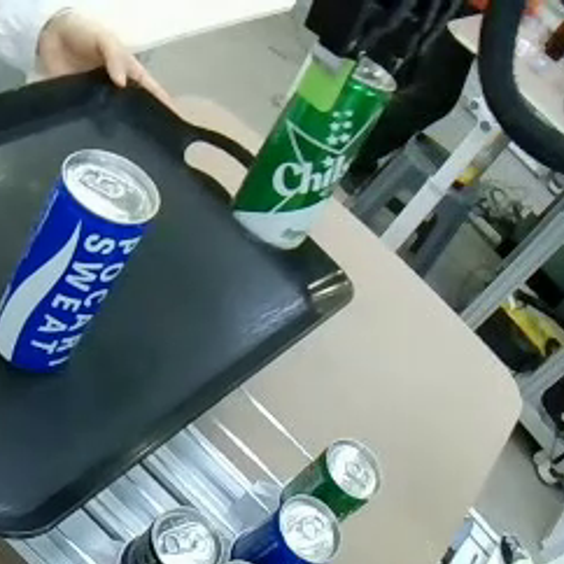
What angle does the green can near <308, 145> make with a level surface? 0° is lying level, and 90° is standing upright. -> 84 degrees
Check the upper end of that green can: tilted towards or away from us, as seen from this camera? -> Towards
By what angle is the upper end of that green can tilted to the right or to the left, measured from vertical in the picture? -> 28 degrees right
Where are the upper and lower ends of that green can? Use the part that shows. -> <356, 53> and <259, 238>
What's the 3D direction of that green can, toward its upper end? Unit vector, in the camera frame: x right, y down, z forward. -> [0.40, -0.67, -0.63]
